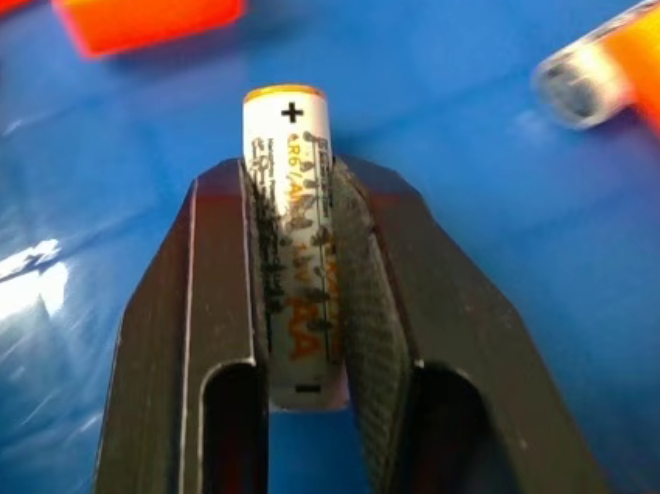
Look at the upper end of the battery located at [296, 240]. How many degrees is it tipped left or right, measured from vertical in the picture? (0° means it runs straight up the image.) 4° left
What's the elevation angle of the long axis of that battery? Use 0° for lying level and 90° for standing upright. 3°
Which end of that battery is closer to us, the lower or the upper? the lower end
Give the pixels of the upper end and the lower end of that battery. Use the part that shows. [286, 85] and [307, 409]
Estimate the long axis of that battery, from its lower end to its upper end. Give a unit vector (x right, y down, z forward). [-0.06, -0.98, 0.17]
